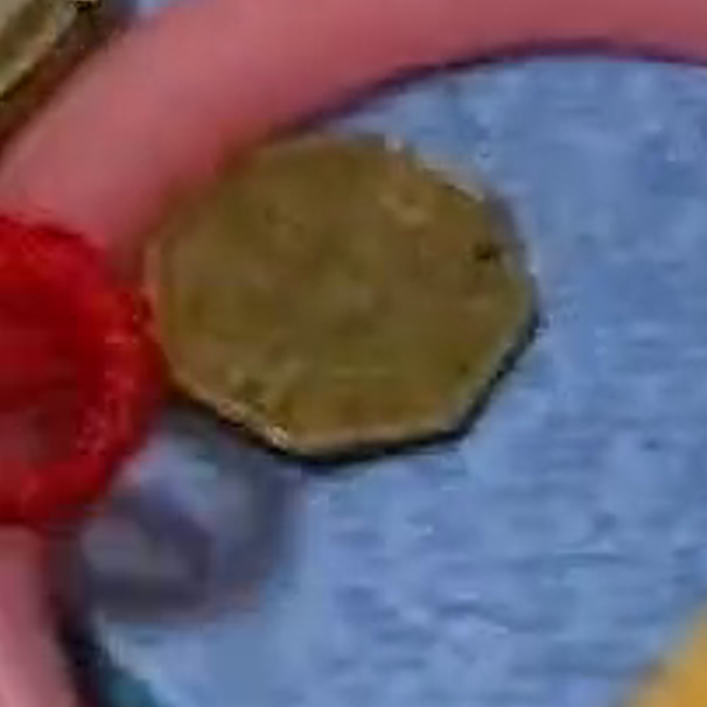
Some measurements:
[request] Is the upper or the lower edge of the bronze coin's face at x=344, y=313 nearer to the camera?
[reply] the lower edge
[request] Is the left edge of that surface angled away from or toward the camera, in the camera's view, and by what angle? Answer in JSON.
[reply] {"direction": "away", "degrees": 4}
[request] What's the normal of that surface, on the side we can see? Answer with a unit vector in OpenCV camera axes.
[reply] x=-0.06, y=-0.44, z=-0.90
